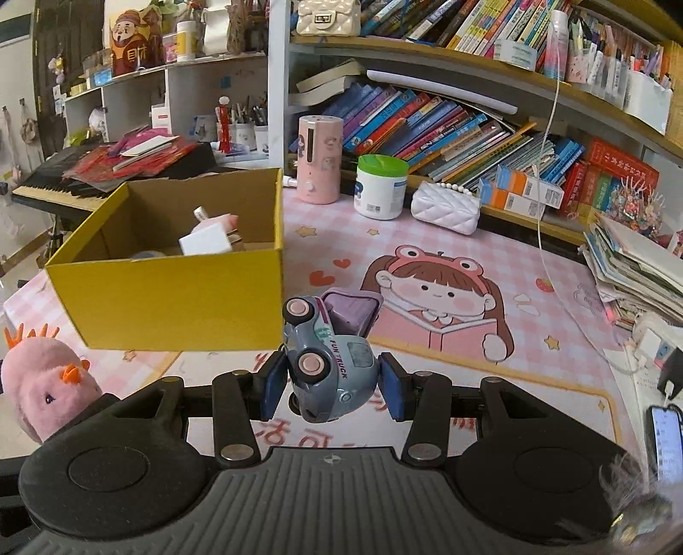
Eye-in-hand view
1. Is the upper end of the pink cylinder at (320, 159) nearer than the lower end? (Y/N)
Y
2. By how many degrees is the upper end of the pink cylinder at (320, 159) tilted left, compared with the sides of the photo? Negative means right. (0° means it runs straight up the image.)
-1
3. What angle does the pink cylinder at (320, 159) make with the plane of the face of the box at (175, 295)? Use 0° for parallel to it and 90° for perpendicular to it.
1 deg.
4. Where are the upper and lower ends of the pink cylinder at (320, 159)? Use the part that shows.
(320, 115) and (319, 204)
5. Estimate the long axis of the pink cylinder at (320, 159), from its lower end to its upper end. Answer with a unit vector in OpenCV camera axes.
[0.05, -0.80, -0.60]
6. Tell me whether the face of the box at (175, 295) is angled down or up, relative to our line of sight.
Down.
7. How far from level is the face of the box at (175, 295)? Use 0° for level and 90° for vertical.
90 deg.
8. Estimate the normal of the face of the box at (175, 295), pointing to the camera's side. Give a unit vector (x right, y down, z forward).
[0.16, 0.61, -0.78]
